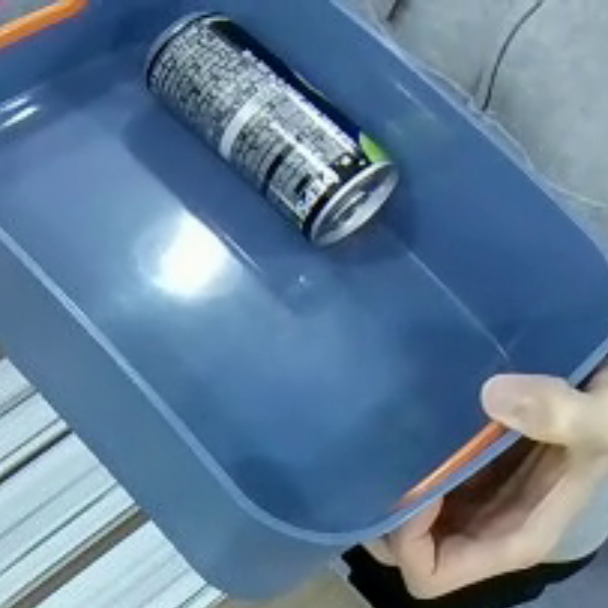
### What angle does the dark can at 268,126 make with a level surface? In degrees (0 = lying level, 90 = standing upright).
3°.

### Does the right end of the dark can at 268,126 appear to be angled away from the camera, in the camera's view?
No.

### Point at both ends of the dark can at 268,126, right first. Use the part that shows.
365,224 and 168,32

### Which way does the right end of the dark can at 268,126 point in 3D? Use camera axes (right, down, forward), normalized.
x=0.63, y=0.72, z=-0.30

